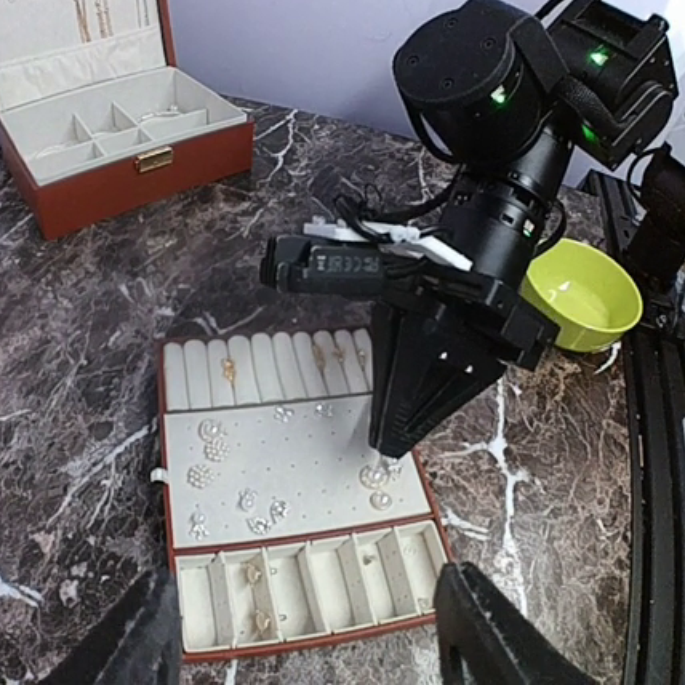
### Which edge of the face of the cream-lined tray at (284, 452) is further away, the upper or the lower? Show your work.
Normal (right, down, forward): [0.15, -0.66, -0.74]
Result: Upper.

